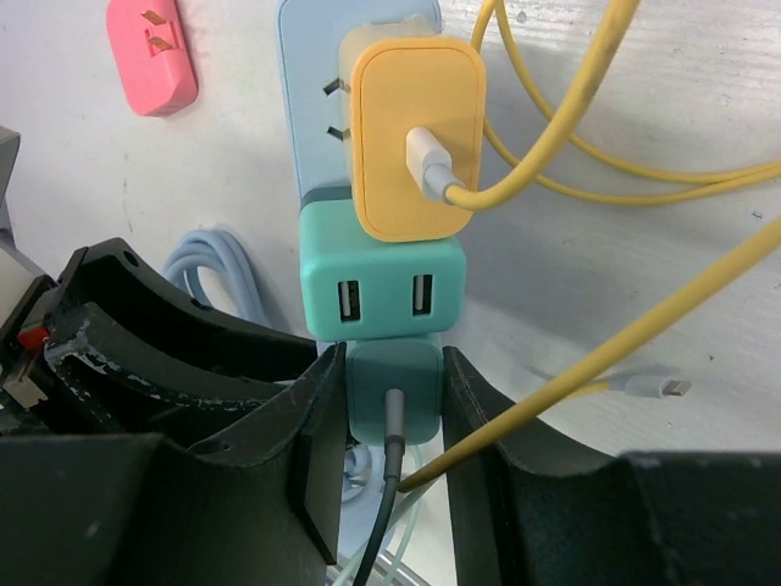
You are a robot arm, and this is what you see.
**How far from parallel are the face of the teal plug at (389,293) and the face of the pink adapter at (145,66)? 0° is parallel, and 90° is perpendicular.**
37°.

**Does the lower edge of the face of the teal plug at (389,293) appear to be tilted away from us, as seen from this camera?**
Yes.

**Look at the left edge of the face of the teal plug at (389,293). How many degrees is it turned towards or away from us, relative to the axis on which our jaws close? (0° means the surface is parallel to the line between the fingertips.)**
Towards by 5°.

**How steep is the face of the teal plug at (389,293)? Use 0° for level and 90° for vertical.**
40°.

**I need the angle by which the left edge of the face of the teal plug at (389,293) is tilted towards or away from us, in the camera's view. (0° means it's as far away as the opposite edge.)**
Towards by 4°.

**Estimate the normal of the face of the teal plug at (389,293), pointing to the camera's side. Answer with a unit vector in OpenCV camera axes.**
(0.06, 0.44, -0.90)

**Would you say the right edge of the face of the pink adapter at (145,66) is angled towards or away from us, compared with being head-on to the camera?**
Towards.

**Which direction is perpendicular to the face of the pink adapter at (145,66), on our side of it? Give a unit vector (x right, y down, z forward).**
(-0.55, 0.29, -0.78)

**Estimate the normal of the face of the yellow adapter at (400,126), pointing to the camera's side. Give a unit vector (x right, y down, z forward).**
(0.01, 0.51, -0.86)

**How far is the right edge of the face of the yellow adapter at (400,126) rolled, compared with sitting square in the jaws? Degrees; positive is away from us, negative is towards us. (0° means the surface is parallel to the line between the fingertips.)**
2

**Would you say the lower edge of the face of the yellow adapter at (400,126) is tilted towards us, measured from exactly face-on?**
No.

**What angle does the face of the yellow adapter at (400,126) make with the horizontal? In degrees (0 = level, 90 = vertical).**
39°.

